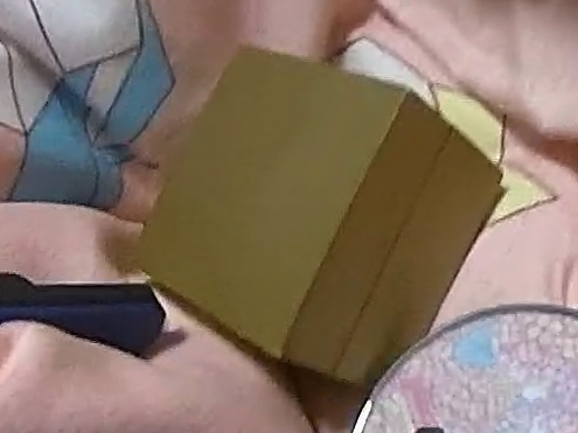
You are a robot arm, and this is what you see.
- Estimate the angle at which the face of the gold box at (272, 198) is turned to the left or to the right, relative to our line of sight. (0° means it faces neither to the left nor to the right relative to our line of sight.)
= 41 degrees left
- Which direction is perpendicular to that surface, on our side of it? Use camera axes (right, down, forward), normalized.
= [-0.61, -0.31, -0.73]
